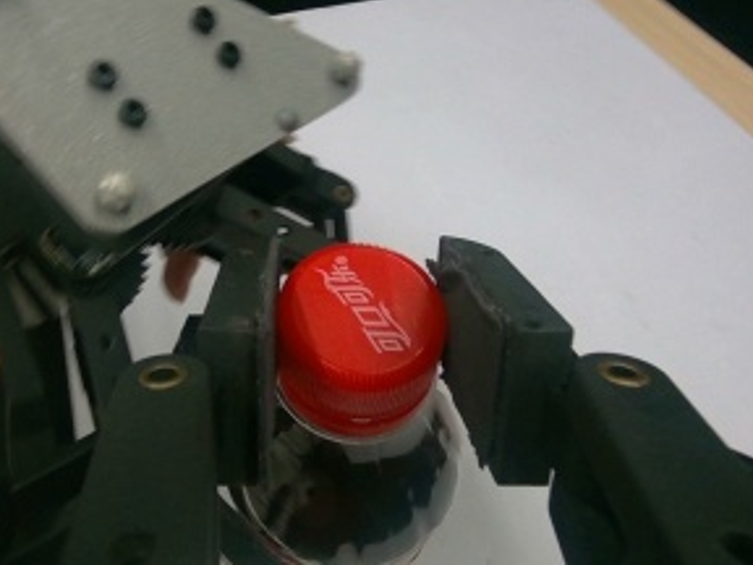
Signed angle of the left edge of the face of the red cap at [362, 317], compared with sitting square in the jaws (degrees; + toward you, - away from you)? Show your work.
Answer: Normal (right, down, forward): x=0.17, y=-0.62, z=-0.77
Line between the fingertips: x=0.99, y=0.00, z=0.13
Result: 4
